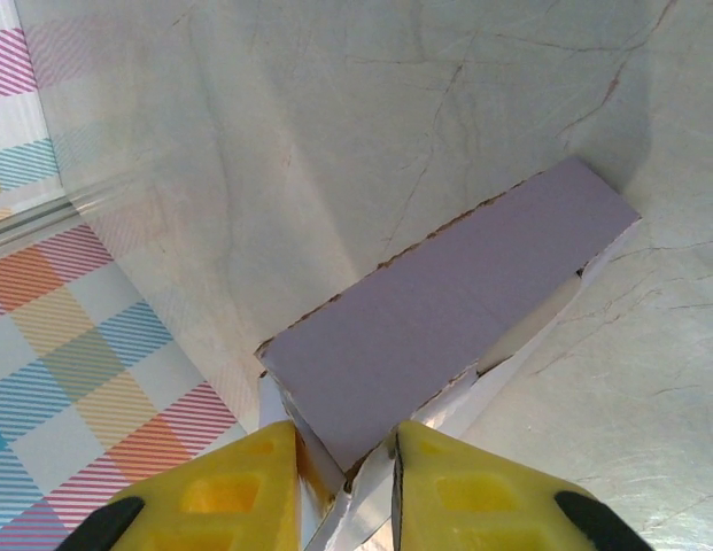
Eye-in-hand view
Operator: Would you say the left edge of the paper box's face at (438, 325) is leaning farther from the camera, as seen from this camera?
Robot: nope
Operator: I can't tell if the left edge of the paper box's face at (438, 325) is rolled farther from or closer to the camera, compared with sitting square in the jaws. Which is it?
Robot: closer
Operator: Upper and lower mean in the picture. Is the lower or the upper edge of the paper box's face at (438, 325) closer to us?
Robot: lower
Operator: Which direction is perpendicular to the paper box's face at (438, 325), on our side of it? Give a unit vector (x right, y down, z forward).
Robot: [0.28, -0.52, -0.81]
